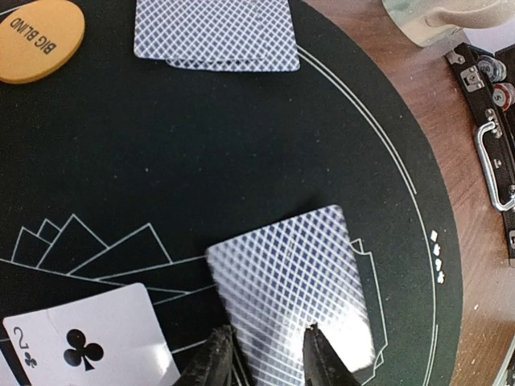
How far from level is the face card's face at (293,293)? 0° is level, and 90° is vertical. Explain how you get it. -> Normal (right, down, forward): x=0.34, y=-0.18, z=-0.92
Up: x=0.40, y=-0.18, z=-0.90
Result: 4 degrees
